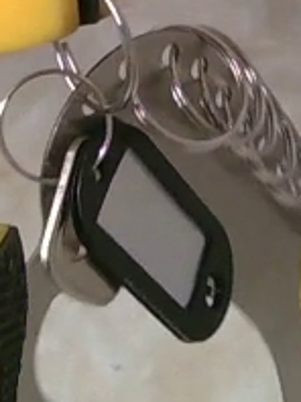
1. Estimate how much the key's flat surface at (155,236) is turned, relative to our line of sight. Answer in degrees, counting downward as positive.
8
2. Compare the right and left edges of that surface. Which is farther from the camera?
the right edge
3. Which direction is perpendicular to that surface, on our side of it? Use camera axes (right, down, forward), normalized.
(0.68, 0.07, -0.73)
